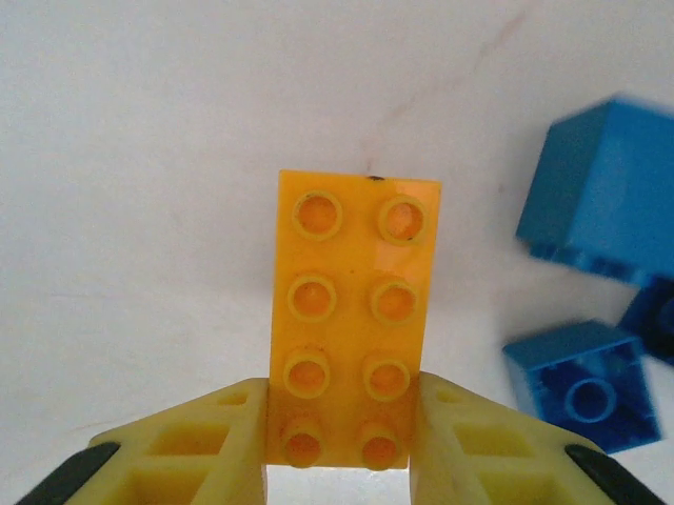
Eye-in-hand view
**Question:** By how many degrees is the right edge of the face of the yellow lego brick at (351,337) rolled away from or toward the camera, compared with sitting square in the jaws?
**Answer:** 0 degrees.

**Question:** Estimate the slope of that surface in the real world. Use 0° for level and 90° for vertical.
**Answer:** 2 degrees.

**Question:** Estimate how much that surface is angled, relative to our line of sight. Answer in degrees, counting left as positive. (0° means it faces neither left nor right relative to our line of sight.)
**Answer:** -2

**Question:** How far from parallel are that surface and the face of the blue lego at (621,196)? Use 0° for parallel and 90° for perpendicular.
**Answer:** 3 degrees.

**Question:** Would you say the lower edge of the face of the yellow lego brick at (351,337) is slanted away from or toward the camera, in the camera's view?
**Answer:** Away.

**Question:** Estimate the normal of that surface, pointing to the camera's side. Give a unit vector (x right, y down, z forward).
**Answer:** [0.00, 0.14, -0.99]

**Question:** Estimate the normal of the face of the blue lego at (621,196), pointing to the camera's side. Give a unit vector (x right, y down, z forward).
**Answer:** [-0.05, 0.10, -0.99]

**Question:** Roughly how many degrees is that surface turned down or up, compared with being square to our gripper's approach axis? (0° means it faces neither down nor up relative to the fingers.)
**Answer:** Up by 21 degrees.

